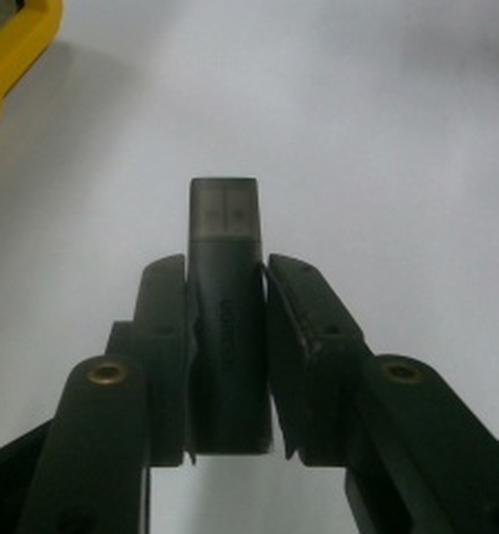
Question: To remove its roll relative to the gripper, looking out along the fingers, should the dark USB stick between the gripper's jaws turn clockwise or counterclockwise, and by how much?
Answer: 0 deg

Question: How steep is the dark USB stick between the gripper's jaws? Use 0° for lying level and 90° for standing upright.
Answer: 13 deg

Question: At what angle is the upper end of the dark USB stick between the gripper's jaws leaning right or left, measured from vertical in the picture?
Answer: 2 deg left

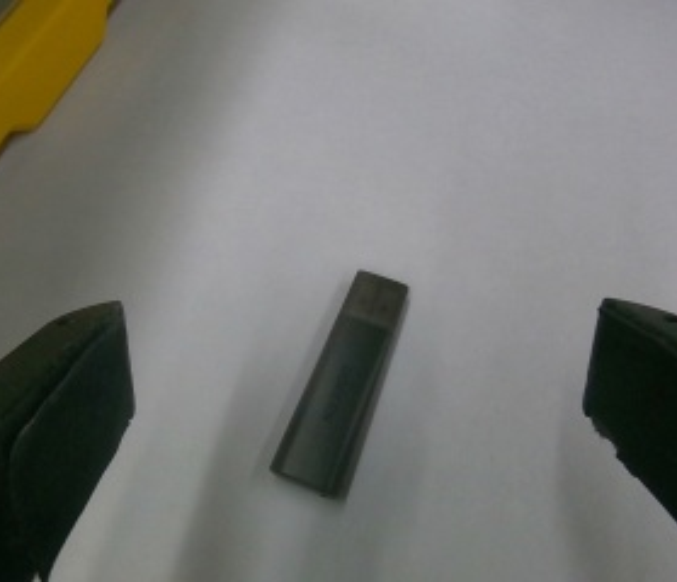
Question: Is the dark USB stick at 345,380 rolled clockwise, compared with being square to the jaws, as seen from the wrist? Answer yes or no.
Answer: Yes

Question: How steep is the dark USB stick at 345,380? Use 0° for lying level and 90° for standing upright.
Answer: 0 deg

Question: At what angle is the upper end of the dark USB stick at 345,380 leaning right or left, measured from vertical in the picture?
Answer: 20 deg right

